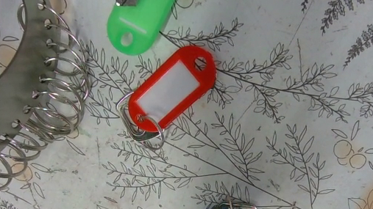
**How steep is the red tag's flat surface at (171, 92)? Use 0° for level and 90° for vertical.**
3 degrees

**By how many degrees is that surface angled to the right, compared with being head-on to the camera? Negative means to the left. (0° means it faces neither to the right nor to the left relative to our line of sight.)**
-15

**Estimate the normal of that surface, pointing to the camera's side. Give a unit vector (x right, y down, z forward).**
x=-0.21, y=0.09, z=-0.97

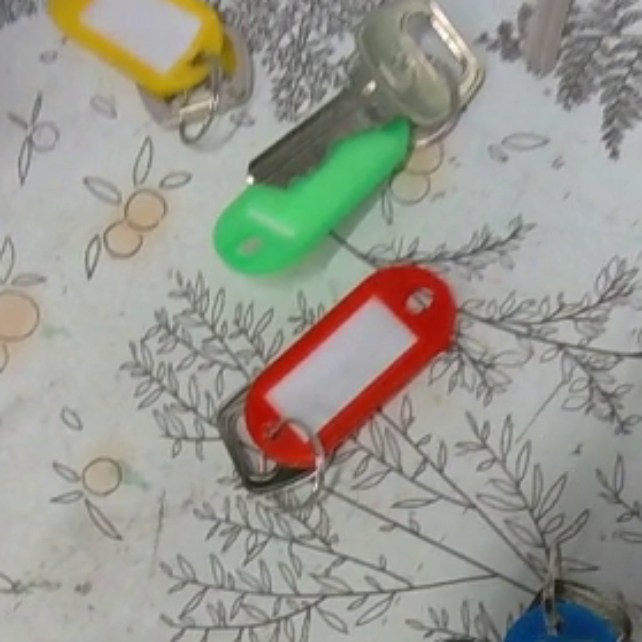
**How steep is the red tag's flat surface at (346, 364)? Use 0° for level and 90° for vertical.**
3 degrees

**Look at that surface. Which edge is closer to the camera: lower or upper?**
lower

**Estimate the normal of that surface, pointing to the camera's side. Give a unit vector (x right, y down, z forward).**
x=-0.35, y=-0.42, z=-0.83

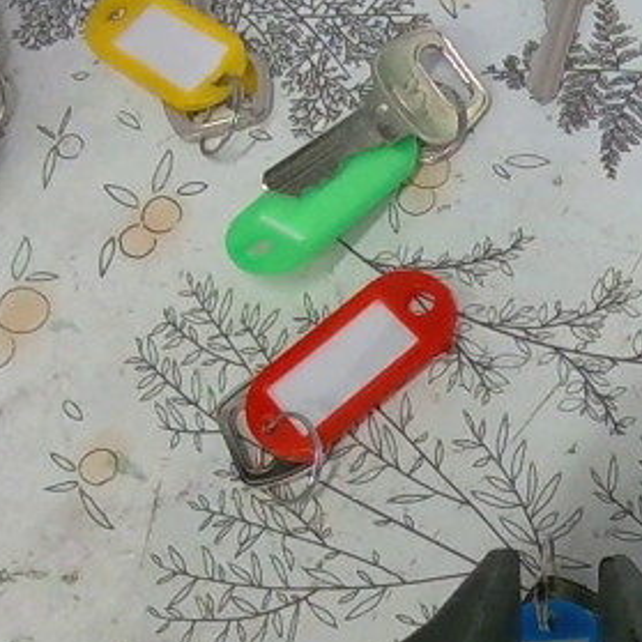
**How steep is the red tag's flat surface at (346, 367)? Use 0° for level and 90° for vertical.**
3 degrees

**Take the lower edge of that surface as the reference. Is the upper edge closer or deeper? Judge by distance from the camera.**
deeper

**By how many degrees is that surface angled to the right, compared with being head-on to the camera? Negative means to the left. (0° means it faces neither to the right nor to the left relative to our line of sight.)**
-20

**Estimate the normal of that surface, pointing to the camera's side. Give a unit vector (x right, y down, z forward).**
x=-0.33, y=-0.46, z=-0.82

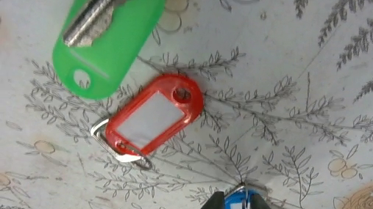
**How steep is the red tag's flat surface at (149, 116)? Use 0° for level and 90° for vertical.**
3 degrees

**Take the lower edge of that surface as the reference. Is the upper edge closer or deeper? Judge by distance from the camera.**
closer

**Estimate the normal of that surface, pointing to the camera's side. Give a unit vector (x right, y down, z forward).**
x=-0.12, y=0.55, z=-0.83

